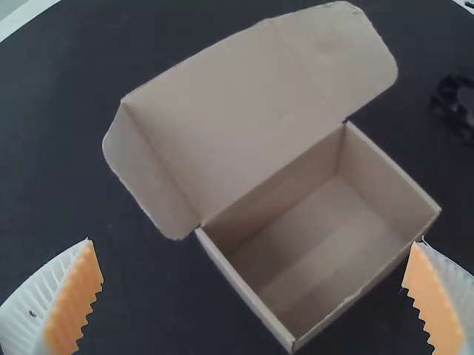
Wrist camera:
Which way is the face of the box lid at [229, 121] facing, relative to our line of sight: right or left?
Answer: Right
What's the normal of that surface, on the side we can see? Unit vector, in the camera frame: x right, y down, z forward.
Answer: x=0.22, y=-0.07, z=-0.97
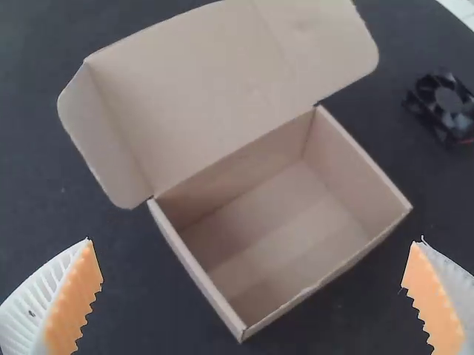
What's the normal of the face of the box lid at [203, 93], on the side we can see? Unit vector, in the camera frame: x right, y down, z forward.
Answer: x=0.32, y=-0.01, z=-0.95
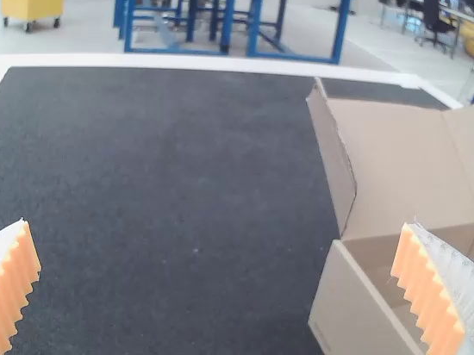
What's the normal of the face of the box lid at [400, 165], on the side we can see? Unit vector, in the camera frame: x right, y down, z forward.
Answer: x=0.27, y=-0.46, z=-0.85
